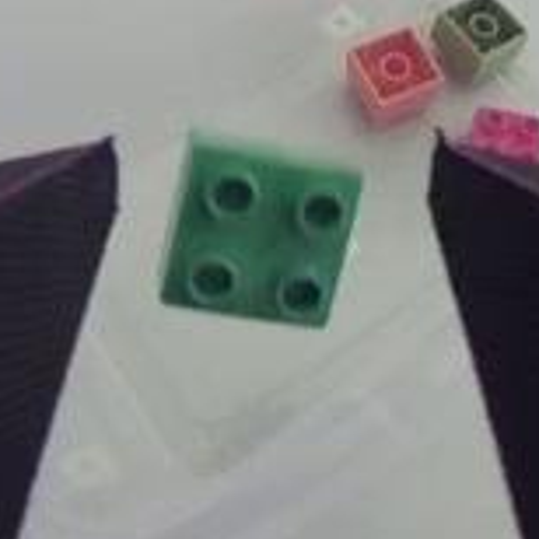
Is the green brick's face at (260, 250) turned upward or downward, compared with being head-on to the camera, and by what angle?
Down by 20 degrees
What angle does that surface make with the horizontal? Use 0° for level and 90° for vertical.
39 degrees
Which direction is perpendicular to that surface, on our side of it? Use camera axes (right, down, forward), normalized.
[0.00, 0.36, -0.93]
